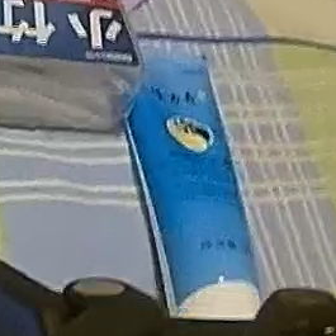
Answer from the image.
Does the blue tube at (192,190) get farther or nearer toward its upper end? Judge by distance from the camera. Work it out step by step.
Ends: upper (159,55); lower (218,326)
Axis, lower to upper (right, down, forward): (-0.17, -0.68, 0.72)
Result: farther

